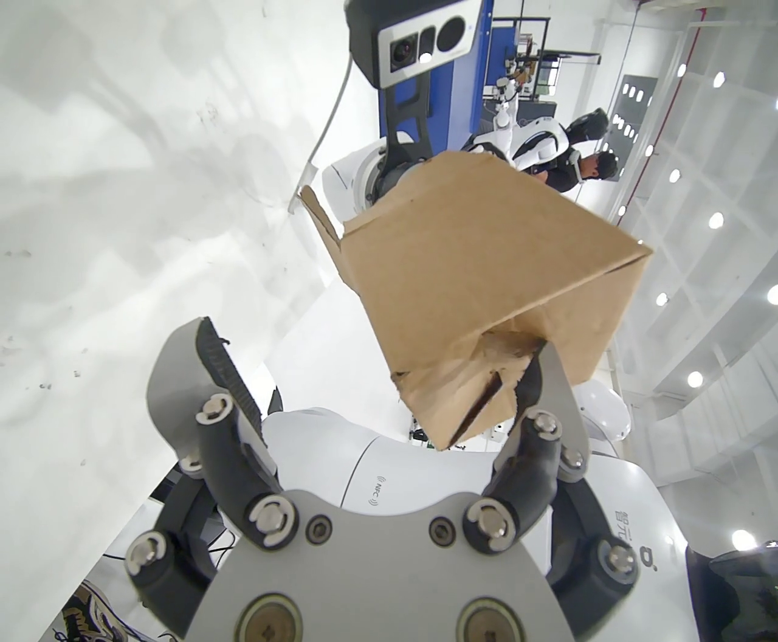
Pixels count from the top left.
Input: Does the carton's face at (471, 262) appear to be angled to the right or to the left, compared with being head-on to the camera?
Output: left
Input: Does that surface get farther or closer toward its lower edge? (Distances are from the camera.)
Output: closer
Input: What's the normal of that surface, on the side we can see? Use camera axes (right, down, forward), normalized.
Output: x=-0.36, y=-0.54, z=-0.76
